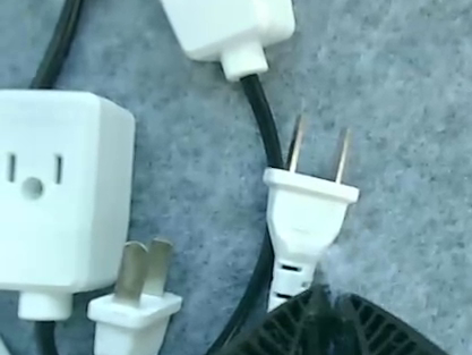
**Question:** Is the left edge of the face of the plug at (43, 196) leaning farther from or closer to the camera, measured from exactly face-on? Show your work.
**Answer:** Normal (right, down, forward): [-0.27, -0.10, -0.96]
Result: farther from the camera

